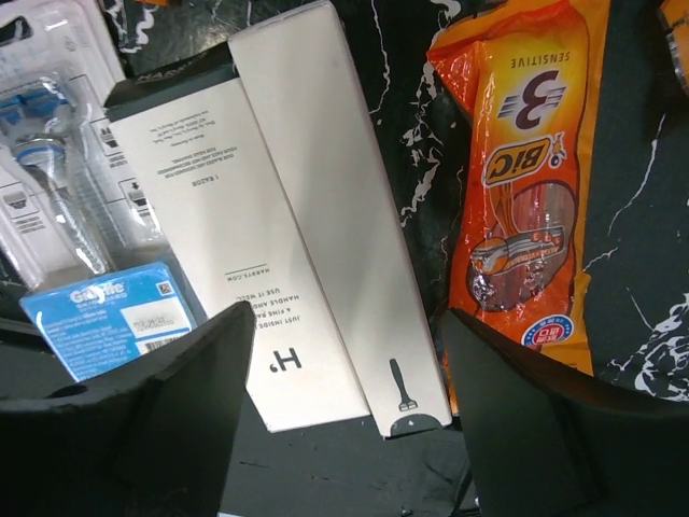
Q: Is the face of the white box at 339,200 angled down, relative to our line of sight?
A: Yes
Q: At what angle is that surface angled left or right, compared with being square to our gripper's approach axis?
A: Left by 6°
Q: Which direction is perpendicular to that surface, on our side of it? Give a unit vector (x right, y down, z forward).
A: (-0.10, 0.42, -0.90)
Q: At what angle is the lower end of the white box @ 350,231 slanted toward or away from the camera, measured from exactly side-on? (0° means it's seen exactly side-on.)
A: Away from the camera by 24°
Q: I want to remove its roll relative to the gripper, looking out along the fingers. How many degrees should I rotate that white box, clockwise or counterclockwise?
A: Turn it clockwise by 18°
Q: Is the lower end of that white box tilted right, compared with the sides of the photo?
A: Yes
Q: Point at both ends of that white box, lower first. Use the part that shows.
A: 416,433 and 280,14
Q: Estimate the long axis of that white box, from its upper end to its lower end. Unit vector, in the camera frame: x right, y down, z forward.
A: (0.30, 0.88, 0.38)
